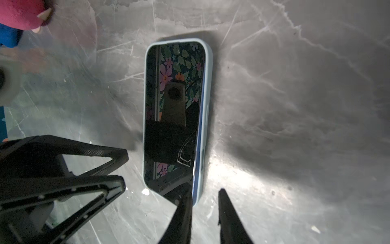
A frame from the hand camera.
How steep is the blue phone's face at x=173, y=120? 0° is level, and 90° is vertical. 1°.
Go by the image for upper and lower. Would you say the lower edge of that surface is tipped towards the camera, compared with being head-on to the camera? No.
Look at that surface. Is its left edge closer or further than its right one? Further.
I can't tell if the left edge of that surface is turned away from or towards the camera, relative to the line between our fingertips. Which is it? Away from the camera.
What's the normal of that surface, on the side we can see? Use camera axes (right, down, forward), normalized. [-0.43, 0.15, -0.89]
